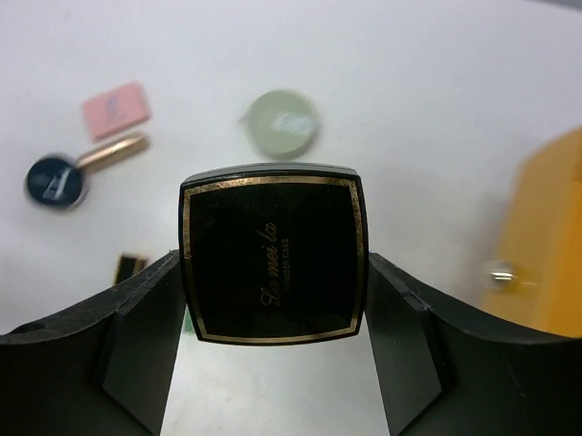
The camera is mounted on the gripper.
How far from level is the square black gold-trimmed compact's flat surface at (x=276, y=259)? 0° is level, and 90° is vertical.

24 degrees

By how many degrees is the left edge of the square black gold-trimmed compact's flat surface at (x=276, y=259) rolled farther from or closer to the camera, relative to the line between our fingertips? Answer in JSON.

{"direction": "closer", "degrees": 1}

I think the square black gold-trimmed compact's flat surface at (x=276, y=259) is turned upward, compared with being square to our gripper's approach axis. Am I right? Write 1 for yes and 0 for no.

1

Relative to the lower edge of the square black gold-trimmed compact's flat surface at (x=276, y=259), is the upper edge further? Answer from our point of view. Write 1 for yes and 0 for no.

0

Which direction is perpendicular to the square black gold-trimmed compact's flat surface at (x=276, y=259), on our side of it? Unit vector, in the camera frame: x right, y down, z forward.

x=0.04, y=0.23, z=-0.97

